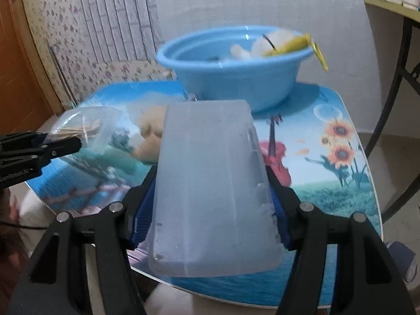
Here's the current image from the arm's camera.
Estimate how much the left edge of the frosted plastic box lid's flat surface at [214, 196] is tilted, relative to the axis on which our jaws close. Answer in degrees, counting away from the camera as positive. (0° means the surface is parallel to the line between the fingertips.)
0
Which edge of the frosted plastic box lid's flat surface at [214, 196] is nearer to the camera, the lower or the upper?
lower
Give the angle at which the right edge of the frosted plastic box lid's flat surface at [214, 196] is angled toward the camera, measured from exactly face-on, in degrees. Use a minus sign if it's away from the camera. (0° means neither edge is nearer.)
-1
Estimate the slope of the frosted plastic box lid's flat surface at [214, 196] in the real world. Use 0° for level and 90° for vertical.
12°
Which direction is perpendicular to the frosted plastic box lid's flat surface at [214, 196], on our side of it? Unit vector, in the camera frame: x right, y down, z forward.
x=0.00, y=-0.56, z=-0.83
